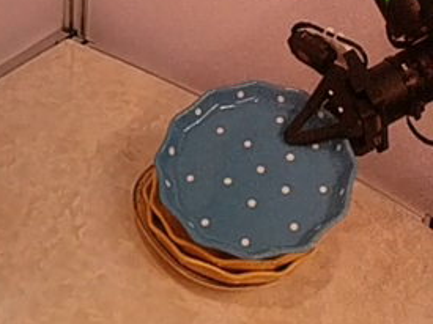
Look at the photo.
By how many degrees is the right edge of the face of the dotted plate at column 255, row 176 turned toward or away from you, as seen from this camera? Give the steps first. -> Normal (right, down, forward): x=-0.07, y=-0.54, z=-0.84
Result: 0°.
